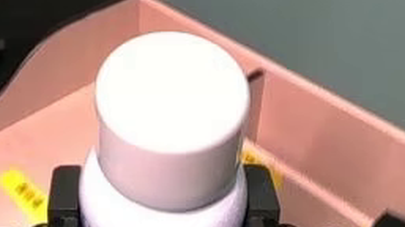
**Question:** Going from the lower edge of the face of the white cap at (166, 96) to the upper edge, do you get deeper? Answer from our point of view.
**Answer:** yes

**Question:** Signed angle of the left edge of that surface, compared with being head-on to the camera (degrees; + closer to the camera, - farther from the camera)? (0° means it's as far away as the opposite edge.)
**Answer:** 1

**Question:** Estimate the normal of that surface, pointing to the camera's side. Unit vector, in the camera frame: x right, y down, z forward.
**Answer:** [0.06, -0.63, -0.77]

